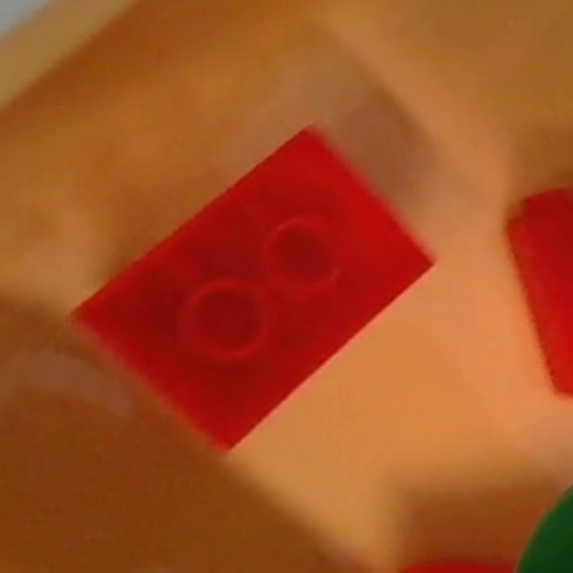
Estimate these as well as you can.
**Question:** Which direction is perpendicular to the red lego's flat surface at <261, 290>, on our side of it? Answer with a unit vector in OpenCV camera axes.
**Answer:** x=0.12, y=0.06, z=-0.99

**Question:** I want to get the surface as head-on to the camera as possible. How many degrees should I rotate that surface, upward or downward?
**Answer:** Turn it 4 degrees up.

